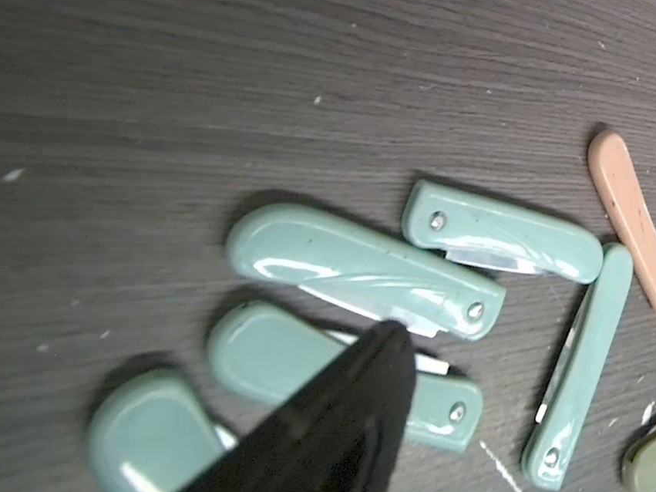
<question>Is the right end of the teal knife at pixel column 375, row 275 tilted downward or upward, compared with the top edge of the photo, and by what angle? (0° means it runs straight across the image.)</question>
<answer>20° down</answer>
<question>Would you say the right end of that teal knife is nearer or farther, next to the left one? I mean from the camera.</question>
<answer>farther</answer>
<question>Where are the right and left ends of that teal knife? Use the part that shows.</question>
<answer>column 496, row 319 and column 235, row 224</answer>
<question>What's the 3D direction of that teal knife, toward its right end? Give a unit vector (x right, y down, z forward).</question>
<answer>[0.87, 0.41, 0.28]</answer>
